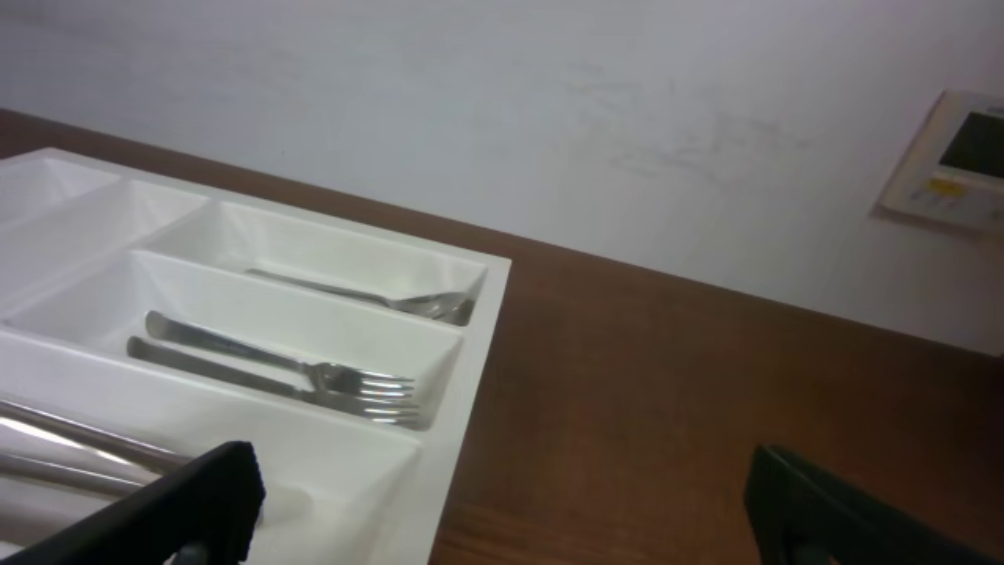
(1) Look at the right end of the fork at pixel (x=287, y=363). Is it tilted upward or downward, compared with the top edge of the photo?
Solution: Downward
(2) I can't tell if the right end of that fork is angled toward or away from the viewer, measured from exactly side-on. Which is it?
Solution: Toward the viewer
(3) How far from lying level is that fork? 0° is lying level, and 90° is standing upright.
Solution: 2 deg
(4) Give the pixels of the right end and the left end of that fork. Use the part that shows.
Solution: (x=410, y=398) and (x=143, y=322)
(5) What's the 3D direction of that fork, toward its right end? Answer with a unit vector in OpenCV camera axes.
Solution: [0.97, 0.25, -0.07]
